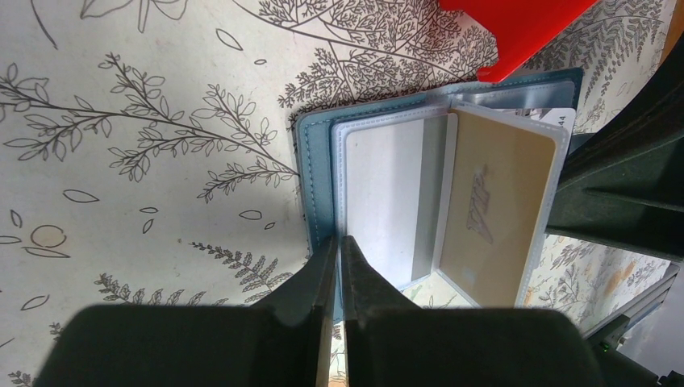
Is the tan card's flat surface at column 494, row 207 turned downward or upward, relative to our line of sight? down
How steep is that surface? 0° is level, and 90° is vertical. 85 degrees
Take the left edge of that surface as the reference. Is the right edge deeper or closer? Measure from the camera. closer
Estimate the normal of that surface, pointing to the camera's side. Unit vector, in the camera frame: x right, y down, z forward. (-0.89, 0.22, -0.40)
